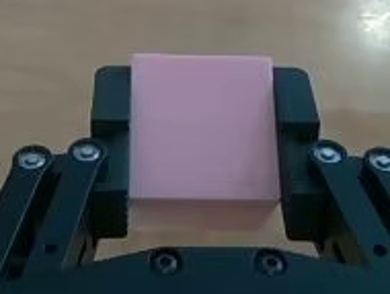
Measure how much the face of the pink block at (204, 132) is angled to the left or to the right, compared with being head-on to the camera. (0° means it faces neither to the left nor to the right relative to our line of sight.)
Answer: To the right by 4°.
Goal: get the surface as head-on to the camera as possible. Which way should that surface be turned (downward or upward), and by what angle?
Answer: Turn it downward by 28°.
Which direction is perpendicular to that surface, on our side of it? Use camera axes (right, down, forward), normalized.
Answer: [0.05, -0.46, -0.89]
